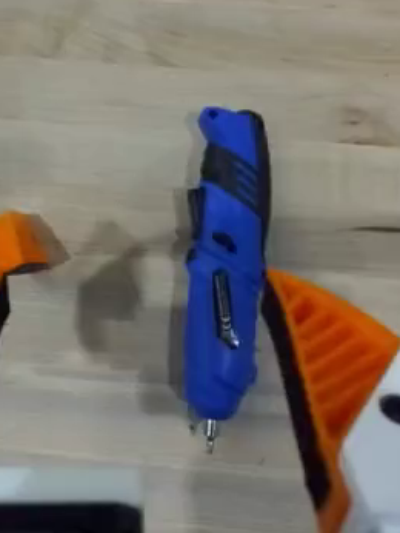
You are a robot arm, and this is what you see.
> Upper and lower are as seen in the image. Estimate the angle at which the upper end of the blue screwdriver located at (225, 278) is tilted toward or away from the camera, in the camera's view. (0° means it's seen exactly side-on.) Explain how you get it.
Ends: upper (243, 109); lower (207, 450)
Axis, lower to upper (right, down, forward): (0.11, -0.99, 0.03)
Result: away by 1°
